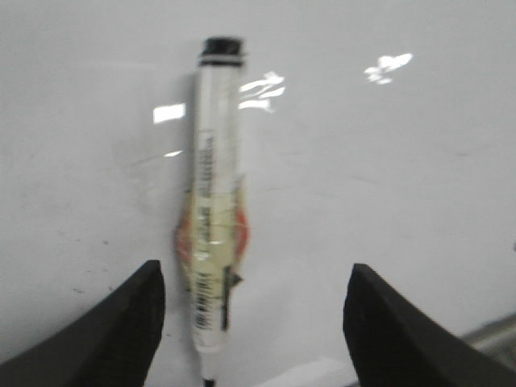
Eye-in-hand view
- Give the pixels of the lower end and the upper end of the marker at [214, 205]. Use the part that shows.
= [209, 386] and [218, 36]
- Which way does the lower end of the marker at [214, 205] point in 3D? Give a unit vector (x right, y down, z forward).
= [-0.04, 0.98, 0.21]
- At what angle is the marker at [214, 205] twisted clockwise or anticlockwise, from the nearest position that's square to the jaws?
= 0 degrees
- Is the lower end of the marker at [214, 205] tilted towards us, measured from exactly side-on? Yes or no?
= No
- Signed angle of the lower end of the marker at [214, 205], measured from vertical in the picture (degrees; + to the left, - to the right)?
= 1
